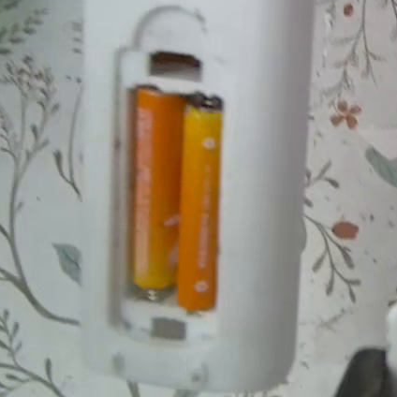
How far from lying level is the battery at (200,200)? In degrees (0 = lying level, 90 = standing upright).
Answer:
44 degrees
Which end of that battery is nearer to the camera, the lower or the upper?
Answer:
the upper end
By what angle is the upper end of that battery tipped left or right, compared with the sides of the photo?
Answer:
right by 3 degrees
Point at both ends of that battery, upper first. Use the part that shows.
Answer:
(205,95) and (194,311)
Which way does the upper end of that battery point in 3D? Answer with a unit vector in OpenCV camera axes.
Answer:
[0.00, -0.94, -0.35]
